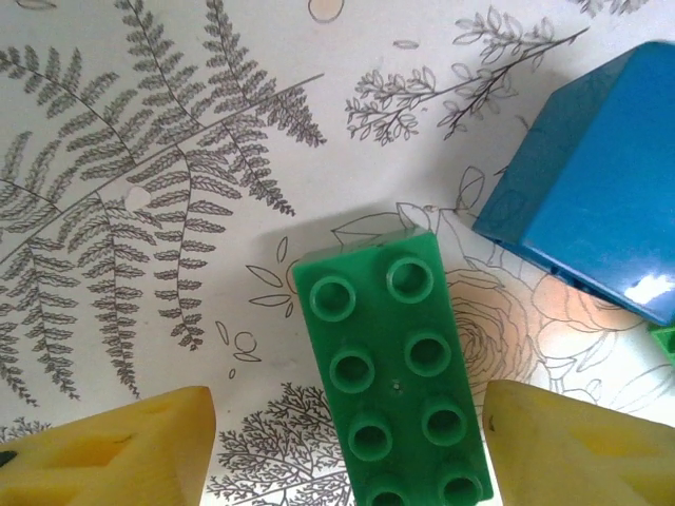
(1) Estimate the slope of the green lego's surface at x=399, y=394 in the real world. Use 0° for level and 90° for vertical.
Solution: 1°
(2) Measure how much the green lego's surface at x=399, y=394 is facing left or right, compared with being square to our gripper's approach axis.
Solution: Left by 2°
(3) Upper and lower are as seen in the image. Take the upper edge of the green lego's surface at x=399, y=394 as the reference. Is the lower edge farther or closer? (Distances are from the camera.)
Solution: Farther
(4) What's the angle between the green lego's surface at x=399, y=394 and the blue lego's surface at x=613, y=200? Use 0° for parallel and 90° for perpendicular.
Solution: 2°
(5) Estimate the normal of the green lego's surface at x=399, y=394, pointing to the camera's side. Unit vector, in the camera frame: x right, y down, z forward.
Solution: x=-0.06, y=0.11, z=-0.99
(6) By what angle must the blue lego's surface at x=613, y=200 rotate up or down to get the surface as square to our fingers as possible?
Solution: Turn it down by 19°
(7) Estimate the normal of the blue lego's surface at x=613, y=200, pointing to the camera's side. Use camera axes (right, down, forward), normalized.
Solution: x=-0.08, y=0.13, z=-0.99
